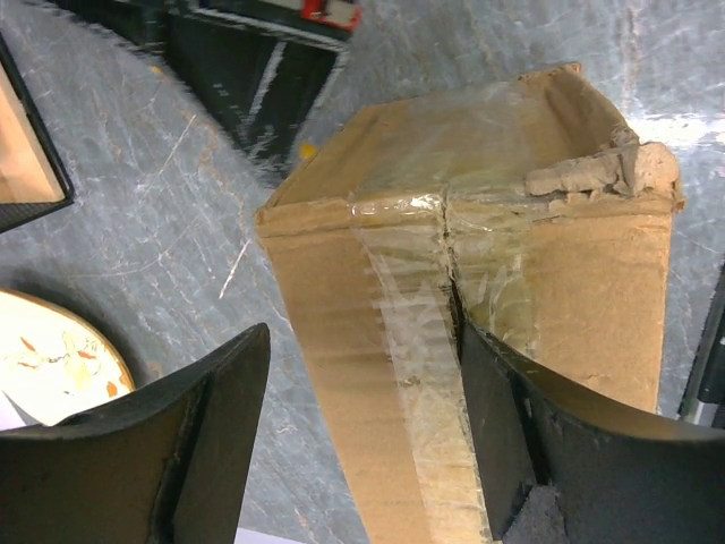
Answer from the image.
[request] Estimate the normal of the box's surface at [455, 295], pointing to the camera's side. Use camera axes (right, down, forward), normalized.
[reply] [-0.25, 0.47, -0.85]
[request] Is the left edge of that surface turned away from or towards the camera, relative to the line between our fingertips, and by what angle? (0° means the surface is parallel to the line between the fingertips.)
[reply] away from the camera by 13°
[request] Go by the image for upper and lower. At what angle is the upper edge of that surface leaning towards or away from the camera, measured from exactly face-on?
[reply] towards the camera by 31°
